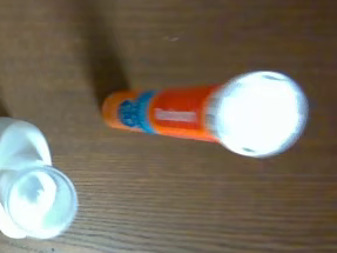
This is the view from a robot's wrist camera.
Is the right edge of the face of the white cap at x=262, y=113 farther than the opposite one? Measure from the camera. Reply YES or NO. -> YES
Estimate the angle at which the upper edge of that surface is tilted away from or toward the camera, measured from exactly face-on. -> toward by 3 degrees
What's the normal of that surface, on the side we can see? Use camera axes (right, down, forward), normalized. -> x=0.50, y=0.06, z=-0.86
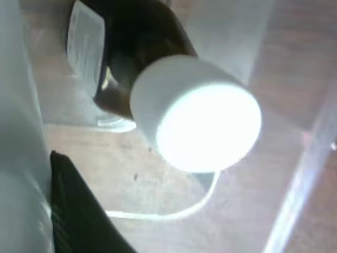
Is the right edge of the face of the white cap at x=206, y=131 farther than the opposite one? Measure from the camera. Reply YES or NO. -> YES
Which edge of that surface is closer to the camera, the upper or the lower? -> upper
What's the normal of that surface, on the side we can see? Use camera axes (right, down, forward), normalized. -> x=0.37, y=0.49, z=-0.79
